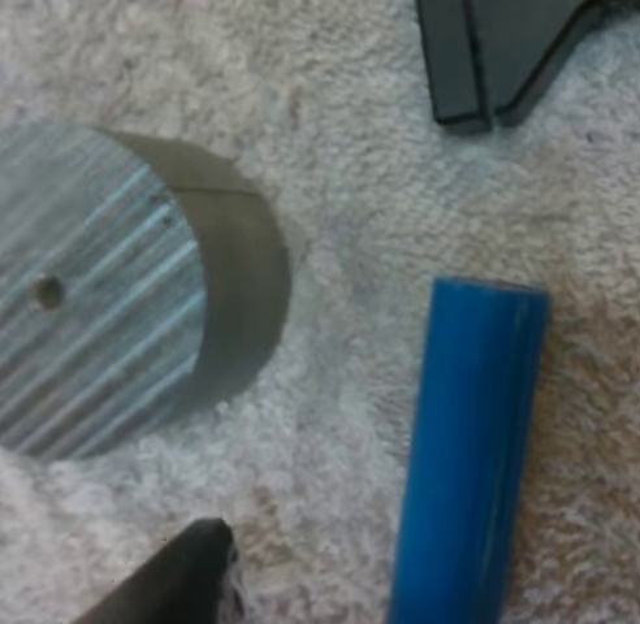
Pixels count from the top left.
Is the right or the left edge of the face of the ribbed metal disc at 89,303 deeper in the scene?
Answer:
left
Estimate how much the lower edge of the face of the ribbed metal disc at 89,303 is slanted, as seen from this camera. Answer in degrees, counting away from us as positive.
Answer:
5
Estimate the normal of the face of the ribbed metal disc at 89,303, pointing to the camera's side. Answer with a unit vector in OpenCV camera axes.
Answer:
x=-0.35, y=0.08, z=-0.93
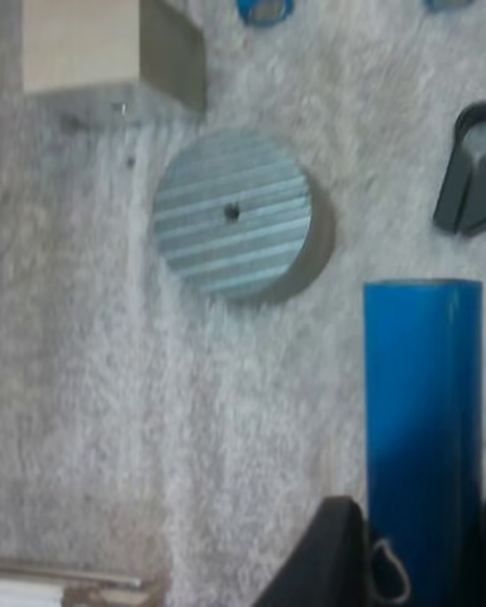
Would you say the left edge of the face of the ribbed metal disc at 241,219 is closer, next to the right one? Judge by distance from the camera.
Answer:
nope
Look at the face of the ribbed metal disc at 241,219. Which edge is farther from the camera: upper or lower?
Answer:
upper
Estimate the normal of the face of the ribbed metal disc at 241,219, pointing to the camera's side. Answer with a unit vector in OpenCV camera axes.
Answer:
x=-0.36, y=-0.08, z=-0.93
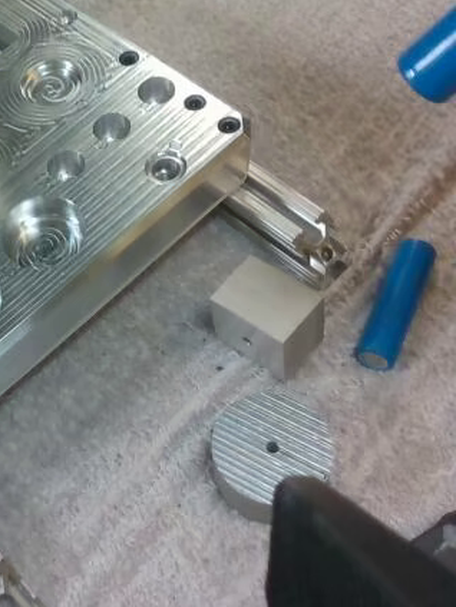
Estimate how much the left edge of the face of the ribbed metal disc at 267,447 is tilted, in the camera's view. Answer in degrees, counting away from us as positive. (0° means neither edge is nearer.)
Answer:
-2
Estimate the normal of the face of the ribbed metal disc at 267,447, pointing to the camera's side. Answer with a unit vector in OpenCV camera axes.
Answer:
x=0.00, y=-0.50, z=-0.87
